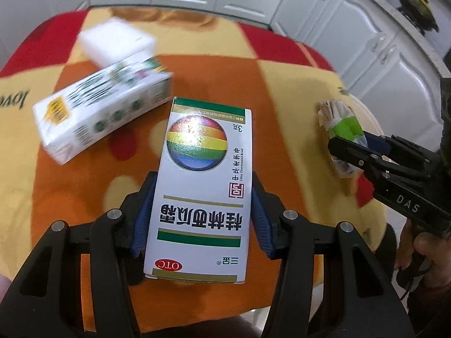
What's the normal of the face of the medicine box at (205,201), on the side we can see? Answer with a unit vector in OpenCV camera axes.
x=0.23, y=-0.30, z=-0.93
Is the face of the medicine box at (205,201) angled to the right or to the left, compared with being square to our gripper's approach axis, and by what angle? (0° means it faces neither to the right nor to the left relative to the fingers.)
Right by 8 degrees.
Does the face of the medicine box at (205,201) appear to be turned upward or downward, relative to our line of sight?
Up.
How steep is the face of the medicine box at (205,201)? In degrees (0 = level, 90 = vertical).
6 degrees.
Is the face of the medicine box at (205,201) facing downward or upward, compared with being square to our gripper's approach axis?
Up.
